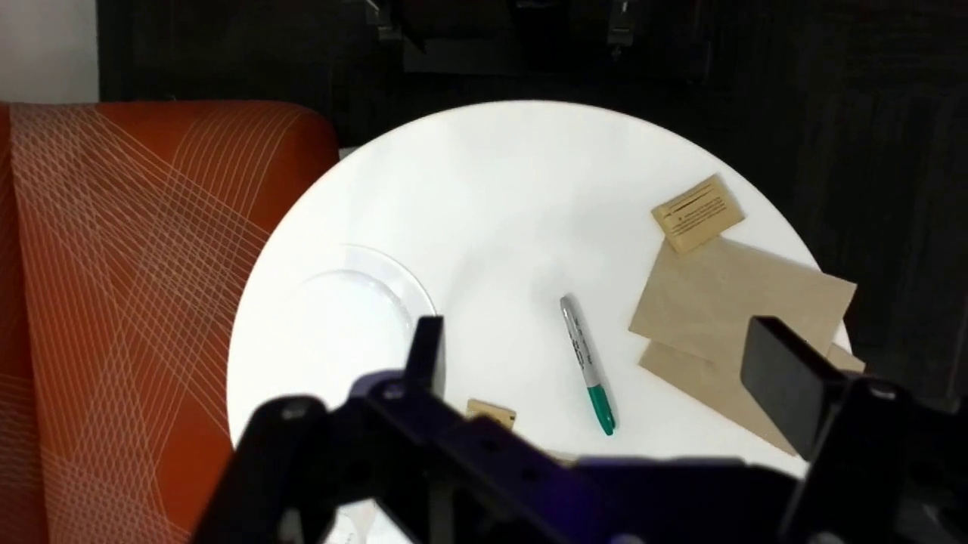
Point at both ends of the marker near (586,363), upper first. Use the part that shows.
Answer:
(563,296) and (611,434)
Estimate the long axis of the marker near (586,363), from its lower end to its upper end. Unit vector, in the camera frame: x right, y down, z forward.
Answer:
(-0.34, -0.94, -0.06)
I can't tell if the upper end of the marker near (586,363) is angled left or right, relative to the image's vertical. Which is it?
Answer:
left
